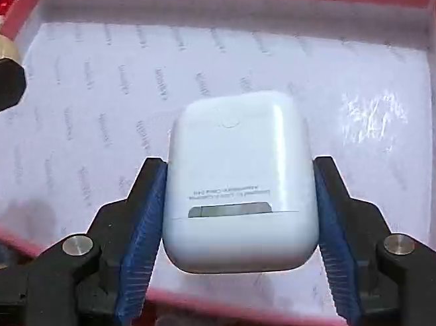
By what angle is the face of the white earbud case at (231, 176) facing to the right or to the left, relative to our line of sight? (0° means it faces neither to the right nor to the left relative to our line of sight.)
14° to the left.
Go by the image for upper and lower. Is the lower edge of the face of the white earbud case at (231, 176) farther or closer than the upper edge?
Closer.
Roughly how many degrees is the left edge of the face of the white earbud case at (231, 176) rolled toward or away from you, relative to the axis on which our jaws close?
12° away from me.
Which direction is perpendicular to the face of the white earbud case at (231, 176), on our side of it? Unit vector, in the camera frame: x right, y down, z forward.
[-0.25, -0.43, -0.87]
